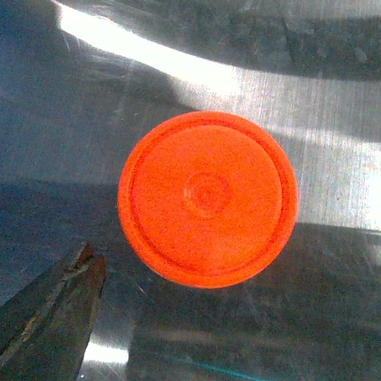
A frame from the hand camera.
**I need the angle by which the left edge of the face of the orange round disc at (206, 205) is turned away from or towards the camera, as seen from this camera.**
Away by 3°.

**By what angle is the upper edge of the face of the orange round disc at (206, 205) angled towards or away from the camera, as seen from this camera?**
Towards by 2°.

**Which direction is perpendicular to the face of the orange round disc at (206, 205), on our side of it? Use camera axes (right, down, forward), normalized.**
(-0.10, -0.01, -0.99)

